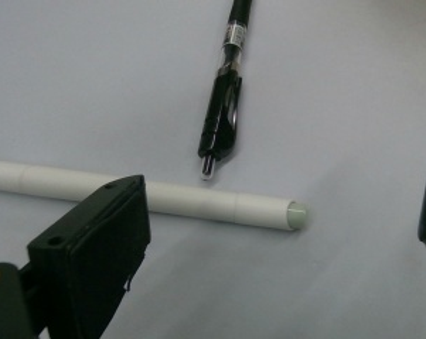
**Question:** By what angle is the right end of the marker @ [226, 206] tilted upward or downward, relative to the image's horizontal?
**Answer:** 7 degrees downward

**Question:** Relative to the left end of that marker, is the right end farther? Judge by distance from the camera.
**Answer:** nope

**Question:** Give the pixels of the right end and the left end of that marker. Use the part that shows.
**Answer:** [306, 217] and [142, 196]

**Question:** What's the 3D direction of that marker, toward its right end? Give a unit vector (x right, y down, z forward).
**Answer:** (0.97, 0.12, -0.21)

